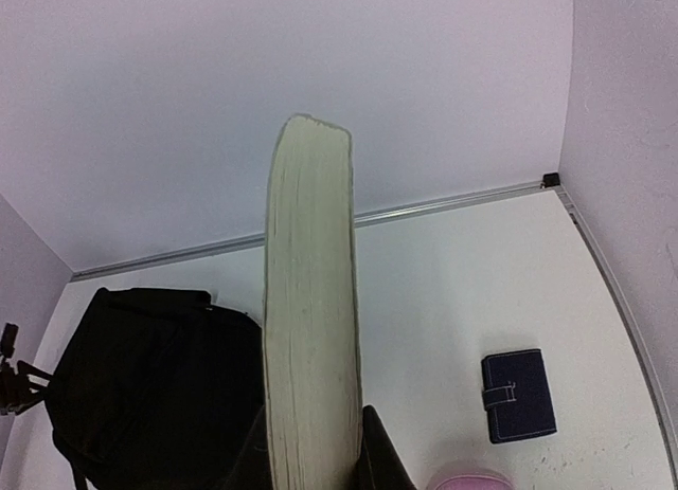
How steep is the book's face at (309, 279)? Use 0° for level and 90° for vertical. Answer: 43°.
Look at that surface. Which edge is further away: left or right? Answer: The right edge.
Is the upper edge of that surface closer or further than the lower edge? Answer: Further.
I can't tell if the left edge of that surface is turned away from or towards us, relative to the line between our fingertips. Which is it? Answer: Towards us.
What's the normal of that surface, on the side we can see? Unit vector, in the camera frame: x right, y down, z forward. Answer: x=0.36, y=-0.27, z=-0.89
